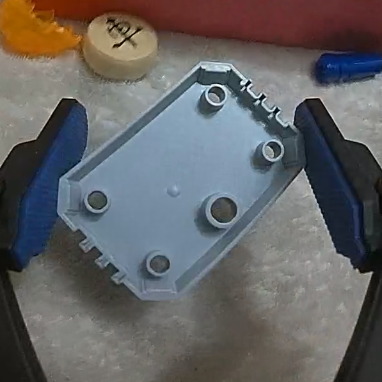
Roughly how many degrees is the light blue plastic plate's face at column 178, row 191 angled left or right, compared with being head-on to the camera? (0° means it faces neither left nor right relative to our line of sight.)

Right by 9°

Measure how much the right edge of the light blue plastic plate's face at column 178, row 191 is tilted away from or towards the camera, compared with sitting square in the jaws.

Away from the camera by 9°

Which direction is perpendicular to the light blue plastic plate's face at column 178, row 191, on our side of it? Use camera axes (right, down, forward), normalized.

[0.18, -0.16, -0.97]

